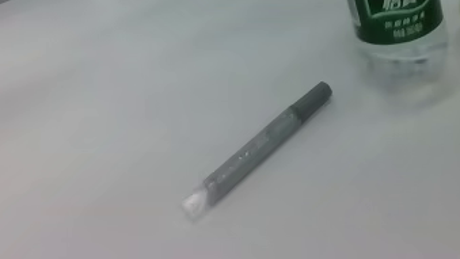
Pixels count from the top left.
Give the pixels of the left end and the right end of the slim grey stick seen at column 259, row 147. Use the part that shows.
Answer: column 186, row 212 and column 328, row 85
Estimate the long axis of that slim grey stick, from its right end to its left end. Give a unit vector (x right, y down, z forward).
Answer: (-0.72, 0.59, -0.37)
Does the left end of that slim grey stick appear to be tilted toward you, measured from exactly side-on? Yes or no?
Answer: Yes.
